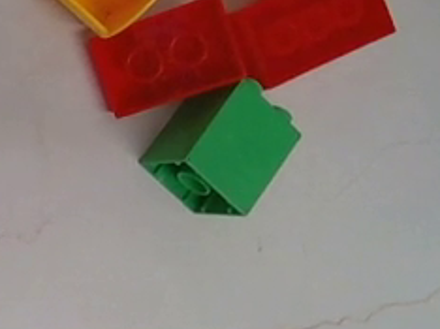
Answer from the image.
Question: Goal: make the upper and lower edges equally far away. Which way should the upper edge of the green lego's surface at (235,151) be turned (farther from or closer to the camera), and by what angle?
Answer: turn it 4 degrees closer to the camera

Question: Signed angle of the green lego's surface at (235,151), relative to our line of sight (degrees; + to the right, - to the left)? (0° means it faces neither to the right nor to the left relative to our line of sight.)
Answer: 37

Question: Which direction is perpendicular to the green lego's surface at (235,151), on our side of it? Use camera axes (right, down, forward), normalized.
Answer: [0.58, -0.04, -0.81]

